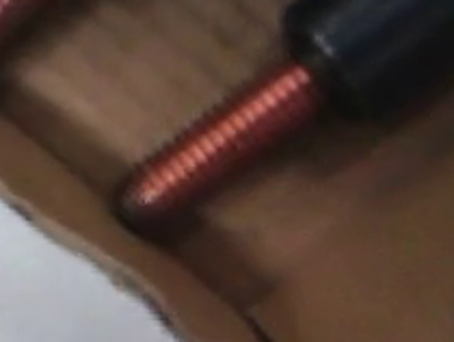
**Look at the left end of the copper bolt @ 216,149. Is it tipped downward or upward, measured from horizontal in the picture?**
Down.

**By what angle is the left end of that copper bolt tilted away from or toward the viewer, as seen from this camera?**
Away by 5 degrees.

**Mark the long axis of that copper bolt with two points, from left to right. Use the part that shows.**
121,216 and 316,77

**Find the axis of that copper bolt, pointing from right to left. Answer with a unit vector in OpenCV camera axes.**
[-0.81, 0.57, 0.10]

